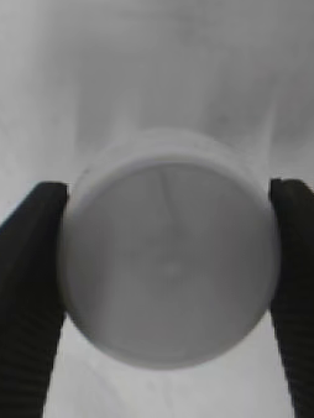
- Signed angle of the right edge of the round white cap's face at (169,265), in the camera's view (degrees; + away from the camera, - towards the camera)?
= -2
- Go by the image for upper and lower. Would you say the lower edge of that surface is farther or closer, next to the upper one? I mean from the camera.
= farther
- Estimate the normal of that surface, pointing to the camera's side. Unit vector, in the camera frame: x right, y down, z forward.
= (-0.05, 0.32, -0.95)
